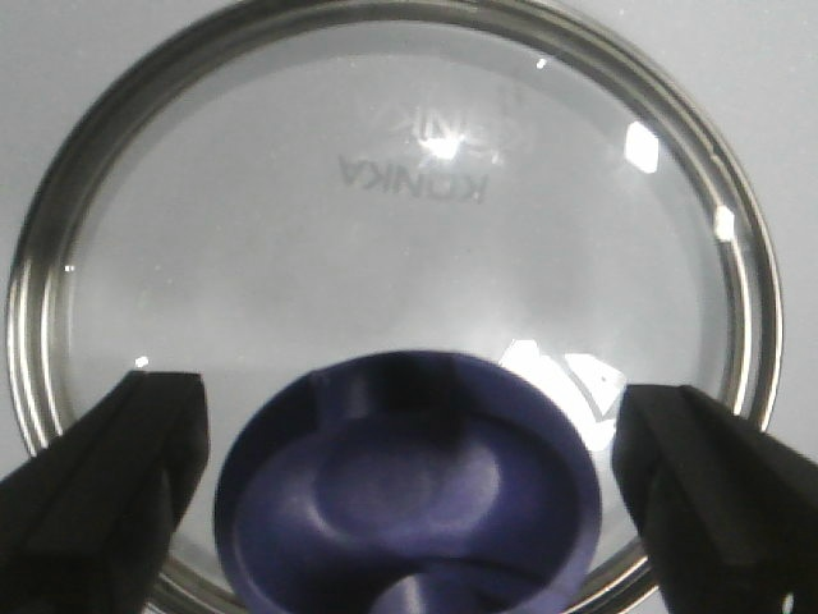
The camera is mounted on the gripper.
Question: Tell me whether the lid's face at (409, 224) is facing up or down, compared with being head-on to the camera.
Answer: down

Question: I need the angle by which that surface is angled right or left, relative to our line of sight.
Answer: right by 2 degrees

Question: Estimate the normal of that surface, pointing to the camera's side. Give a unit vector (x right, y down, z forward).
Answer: (0.03, 0.33, -0.94)

